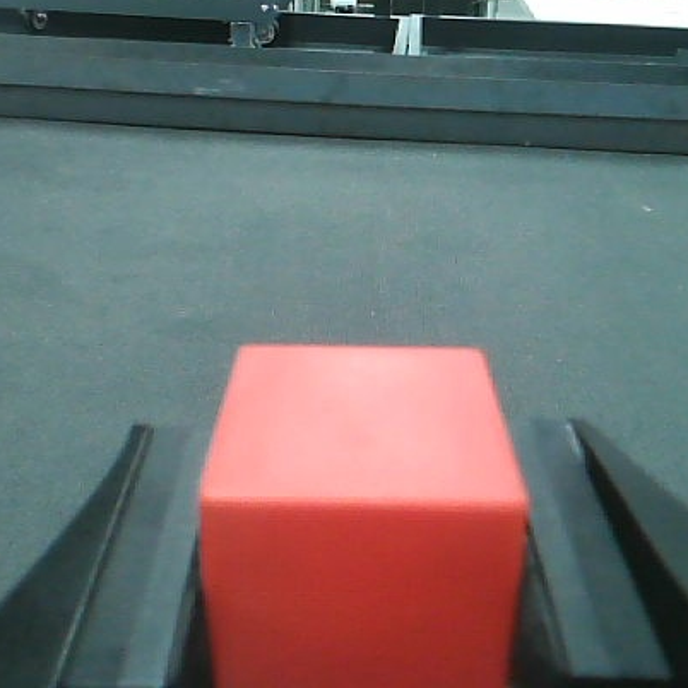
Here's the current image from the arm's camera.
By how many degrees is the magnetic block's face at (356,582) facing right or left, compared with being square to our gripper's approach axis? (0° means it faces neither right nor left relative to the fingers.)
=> Left by 1 degree
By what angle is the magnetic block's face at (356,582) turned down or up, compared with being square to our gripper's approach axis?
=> Up by 3 degrees
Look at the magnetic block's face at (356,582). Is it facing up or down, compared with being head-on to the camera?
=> Down
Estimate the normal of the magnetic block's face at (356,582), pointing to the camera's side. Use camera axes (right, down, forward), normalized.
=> [-0.01, 0.42, -0.91]
